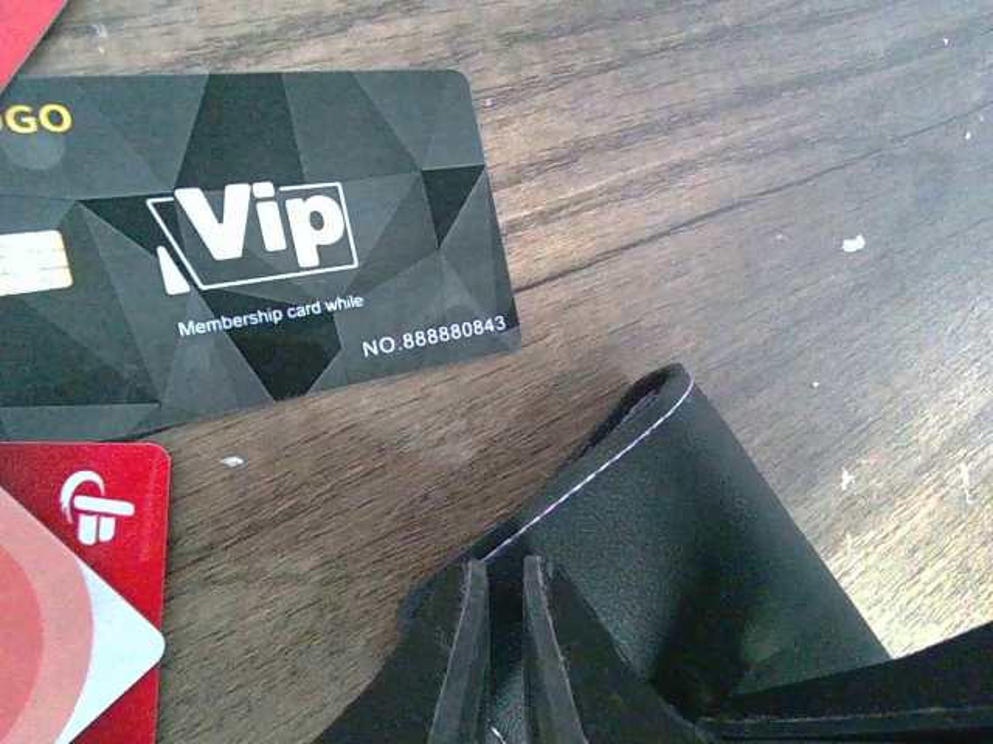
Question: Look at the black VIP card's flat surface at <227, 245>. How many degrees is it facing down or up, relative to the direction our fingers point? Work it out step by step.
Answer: Normal (right, down, forward): (0.38, -0.05, -0.92)
Fingers: (0.01, -0.41, 0.91)
Result: 27° up

